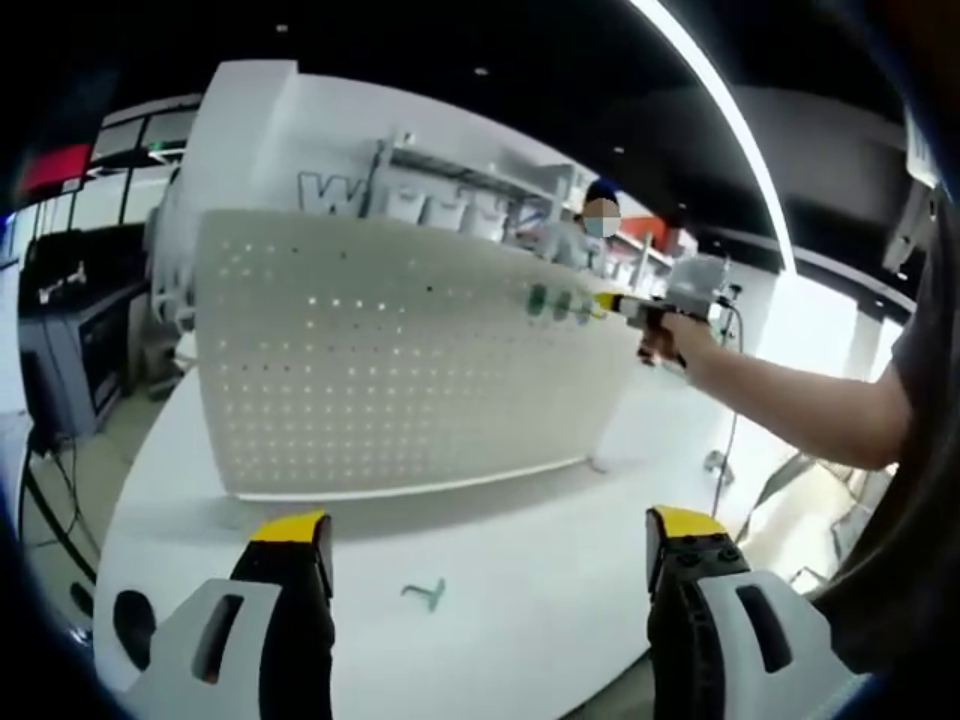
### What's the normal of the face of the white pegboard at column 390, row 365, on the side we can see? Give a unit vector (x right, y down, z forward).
x=0.46, y=0.37, z=-0.81

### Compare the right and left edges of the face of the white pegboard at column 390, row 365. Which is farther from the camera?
right

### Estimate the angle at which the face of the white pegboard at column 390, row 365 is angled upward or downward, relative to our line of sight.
down by 23°

